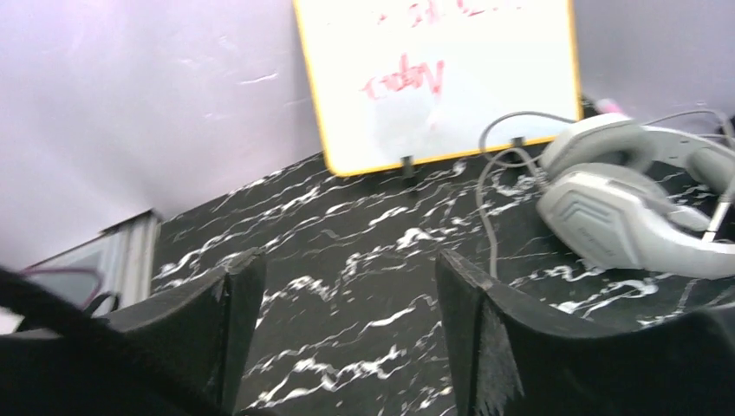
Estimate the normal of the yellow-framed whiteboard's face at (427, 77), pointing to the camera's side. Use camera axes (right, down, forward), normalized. x=-0.15, y=0.19, z=-0.97
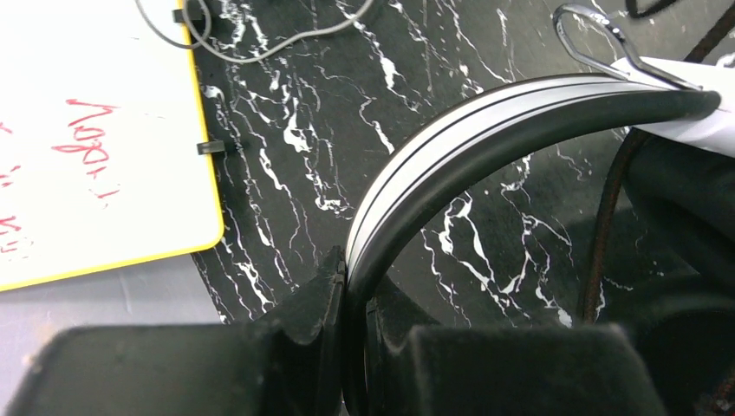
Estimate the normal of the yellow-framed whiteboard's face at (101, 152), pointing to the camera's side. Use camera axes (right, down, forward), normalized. x=0.42, y=0.02, z=-0.91
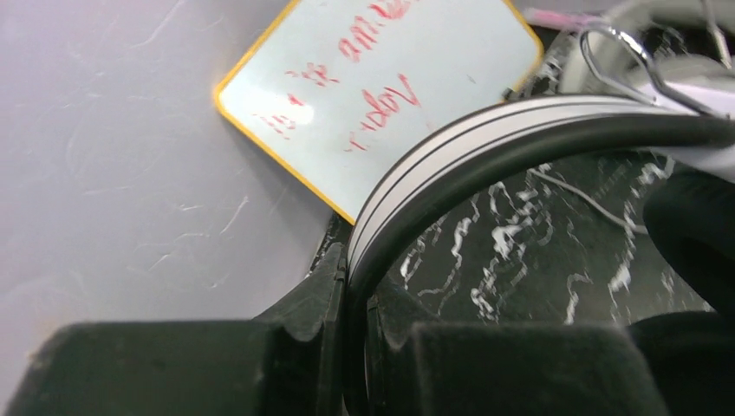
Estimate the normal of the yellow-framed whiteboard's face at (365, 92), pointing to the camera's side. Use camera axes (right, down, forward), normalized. x=0.25, y=0.21, z=-0.94
